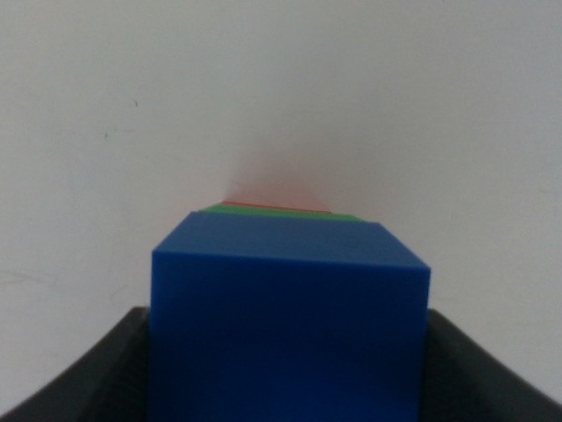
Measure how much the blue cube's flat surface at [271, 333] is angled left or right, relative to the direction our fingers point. 1 degree left
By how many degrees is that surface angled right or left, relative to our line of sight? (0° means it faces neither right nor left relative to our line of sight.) 2 degrees right
